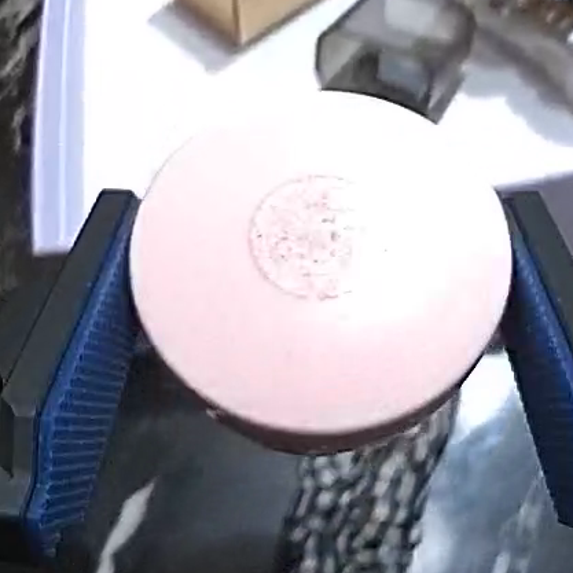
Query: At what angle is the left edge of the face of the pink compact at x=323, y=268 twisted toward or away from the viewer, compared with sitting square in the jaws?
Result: 2° away
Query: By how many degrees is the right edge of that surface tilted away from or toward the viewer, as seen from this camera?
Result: 1° toward
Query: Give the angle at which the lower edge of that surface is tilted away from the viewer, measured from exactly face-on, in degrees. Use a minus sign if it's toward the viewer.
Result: -21
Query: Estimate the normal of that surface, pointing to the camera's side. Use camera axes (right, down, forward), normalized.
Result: [-0.06, -0.33, -0.94]
